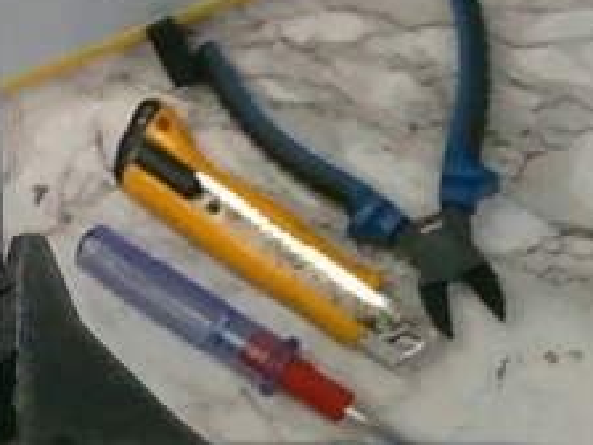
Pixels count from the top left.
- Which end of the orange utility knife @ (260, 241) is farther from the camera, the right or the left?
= The left end
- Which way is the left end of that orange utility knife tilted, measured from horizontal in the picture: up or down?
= Up
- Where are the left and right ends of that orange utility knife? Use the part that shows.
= (117, 134) and (415, 357)
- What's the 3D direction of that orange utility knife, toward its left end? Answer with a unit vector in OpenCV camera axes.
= (-0.78, -0.57, 0.26)
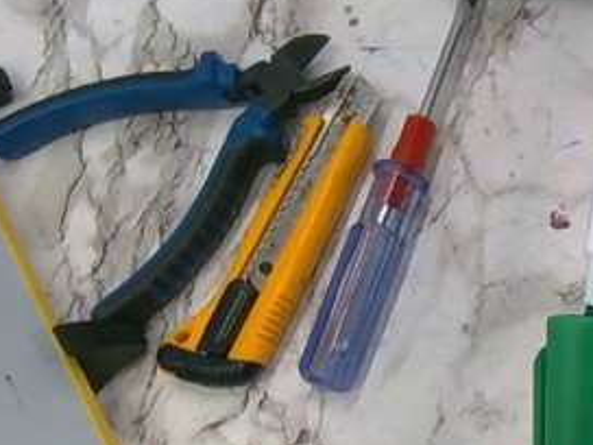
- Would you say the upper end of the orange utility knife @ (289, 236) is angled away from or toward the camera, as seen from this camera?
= Away from the camera
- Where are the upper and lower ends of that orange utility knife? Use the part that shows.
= (368, 83) and (210, 391)
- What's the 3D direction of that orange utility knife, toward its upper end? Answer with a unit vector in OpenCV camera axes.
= (0.44, -0.85, 0.29)
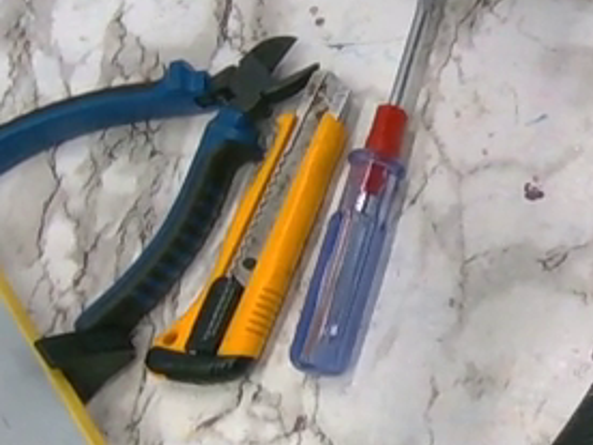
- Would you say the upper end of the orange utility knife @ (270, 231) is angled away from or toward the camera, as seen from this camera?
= Away from the camera
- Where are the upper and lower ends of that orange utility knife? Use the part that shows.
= (336, 78) and (203, 390)
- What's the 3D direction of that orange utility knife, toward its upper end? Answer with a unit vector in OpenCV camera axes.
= (0.35, -0.89, 0.29)
